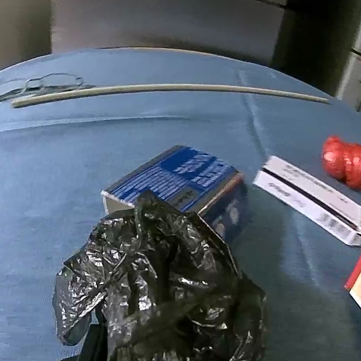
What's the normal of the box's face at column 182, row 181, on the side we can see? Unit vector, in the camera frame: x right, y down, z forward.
x=0.13, y=-0.81, z=-0.58

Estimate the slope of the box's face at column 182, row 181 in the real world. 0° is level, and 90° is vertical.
3 degrees.

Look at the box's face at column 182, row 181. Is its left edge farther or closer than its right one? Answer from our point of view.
Closer.

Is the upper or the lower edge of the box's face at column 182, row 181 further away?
Upper.

